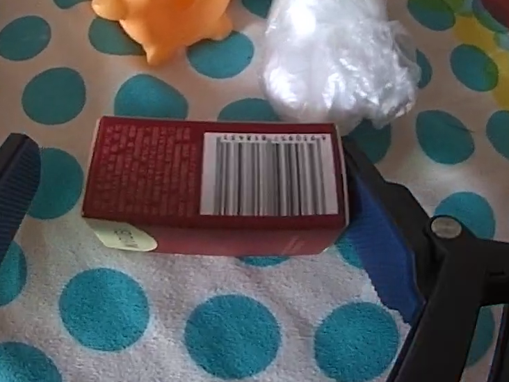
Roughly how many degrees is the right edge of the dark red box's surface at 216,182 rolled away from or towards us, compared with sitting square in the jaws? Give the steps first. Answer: Normal (right, down, forward): (0.11, -0.27, -0.96)
Line between the fingertips: (0.98, -0.03, 0.18)
Result: 3° towards.
